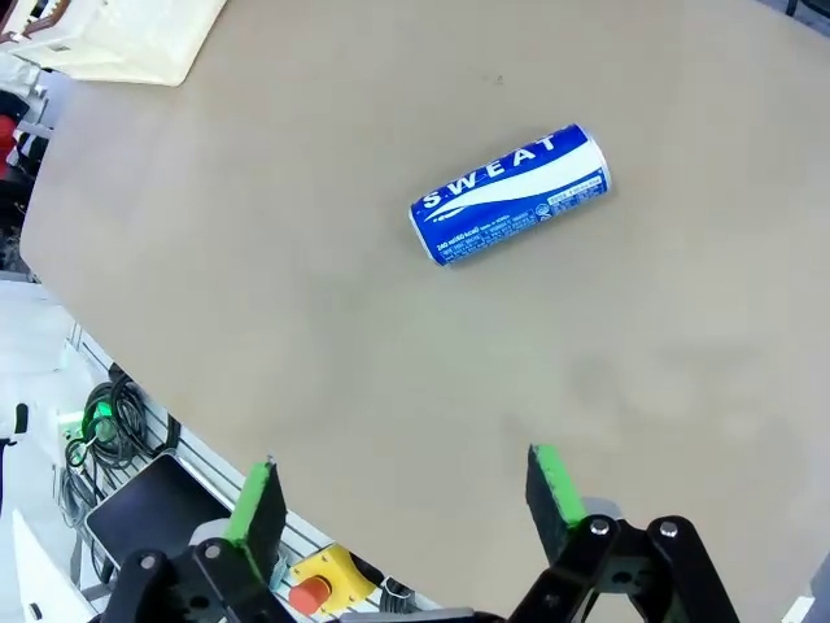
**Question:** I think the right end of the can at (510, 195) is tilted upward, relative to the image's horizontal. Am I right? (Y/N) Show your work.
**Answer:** Ends: right (601, 150); left (420, 241)
Result: Y

